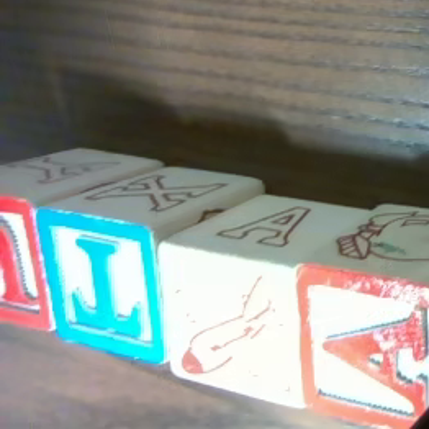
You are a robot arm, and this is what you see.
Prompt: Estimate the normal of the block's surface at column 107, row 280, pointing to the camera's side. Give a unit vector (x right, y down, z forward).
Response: x=-0.68, y=0.30, z=-0.67

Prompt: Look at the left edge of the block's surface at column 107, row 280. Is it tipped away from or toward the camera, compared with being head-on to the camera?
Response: away

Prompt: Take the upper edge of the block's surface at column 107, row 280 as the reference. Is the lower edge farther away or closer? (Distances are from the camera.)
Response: farther away

